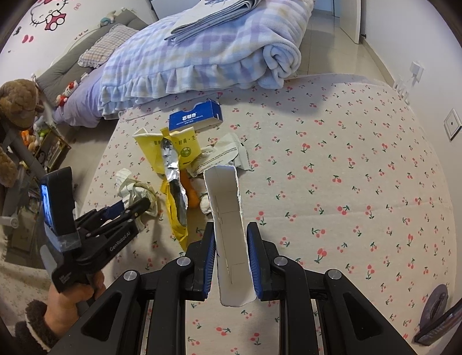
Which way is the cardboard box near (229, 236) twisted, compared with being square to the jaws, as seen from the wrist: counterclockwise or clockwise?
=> Counterclockwise
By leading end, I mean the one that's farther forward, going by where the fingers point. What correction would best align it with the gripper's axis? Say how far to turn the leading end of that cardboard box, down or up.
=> Turn it 50° down
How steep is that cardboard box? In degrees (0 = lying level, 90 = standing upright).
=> 4°
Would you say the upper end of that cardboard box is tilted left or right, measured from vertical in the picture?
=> Left
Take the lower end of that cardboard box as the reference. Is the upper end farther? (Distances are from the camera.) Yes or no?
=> Yes
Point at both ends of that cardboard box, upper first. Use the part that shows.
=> (219, 165) and (241, 306)
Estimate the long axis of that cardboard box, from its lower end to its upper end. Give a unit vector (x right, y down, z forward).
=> x=-0.15, y=-0.88, z=0.45
